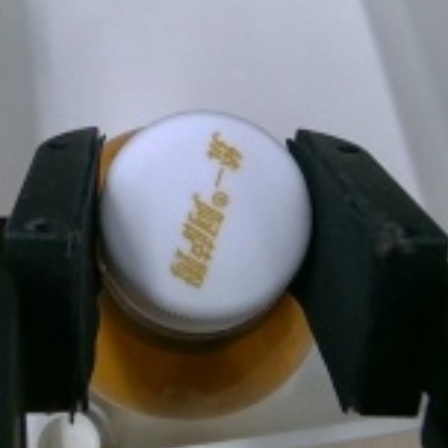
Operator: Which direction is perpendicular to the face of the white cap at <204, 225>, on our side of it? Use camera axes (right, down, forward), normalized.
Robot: [0.17, -0.22, -0.96]
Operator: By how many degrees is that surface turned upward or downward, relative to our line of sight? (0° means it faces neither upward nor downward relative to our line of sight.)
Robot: 12 degrees upward
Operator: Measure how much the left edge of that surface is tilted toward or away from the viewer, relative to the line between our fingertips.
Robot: 1 degree toward the viewer
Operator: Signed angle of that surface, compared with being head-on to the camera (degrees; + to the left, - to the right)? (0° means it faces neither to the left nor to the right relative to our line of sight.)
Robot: -8
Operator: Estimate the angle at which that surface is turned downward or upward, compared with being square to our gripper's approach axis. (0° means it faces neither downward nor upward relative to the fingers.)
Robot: 38 degrees upward
